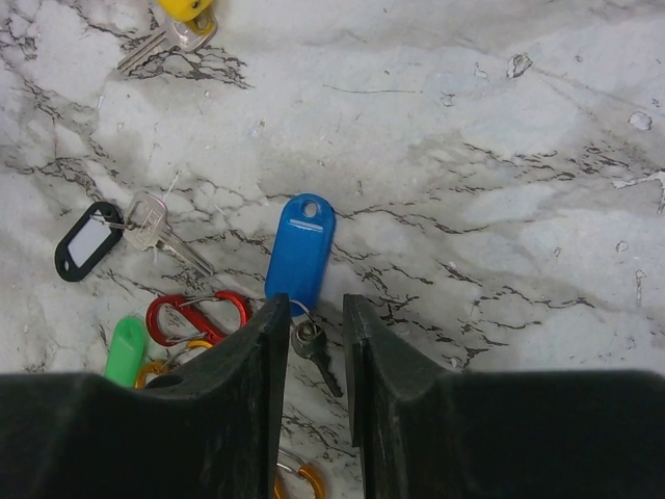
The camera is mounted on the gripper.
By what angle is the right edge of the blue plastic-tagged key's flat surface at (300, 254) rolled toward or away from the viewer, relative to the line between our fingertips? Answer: toward the viewer by 17°
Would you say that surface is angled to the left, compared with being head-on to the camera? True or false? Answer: true
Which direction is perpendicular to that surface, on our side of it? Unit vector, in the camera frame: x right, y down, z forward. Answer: (-0.27, -0.01, -0.96)
